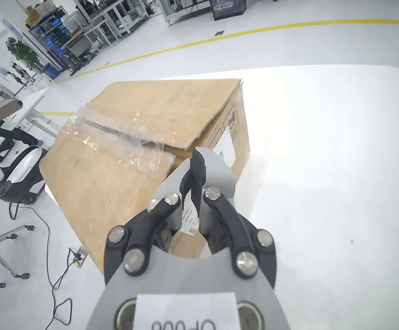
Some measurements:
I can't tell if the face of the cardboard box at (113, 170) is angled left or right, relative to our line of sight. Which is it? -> Left.
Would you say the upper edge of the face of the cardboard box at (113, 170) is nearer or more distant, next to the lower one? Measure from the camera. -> More distant.
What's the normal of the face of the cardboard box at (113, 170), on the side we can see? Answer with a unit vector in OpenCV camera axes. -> x=-0.35, y=-0.40, z=-0.85
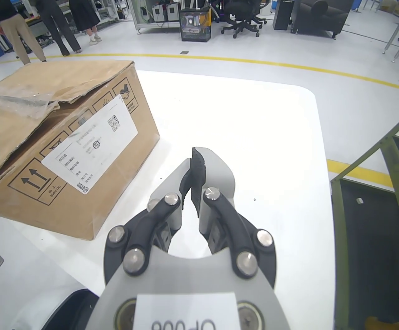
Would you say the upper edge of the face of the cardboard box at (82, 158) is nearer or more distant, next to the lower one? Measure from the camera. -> Nearer.
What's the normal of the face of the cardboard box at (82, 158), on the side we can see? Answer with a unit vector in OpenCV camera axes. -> x=0.93, y=0.26, z=-0.24
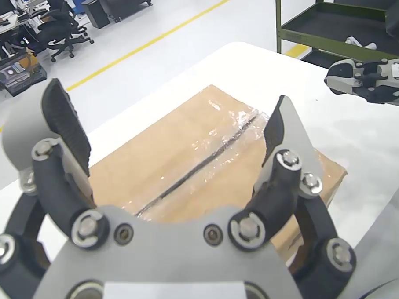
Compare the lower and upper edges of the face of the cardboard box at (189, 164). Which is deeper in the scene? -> The upper edge.
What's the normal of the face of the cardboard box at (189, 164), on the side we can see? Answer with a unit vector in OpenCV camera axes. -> x=-0.22, y=-0.54, z=-0.81
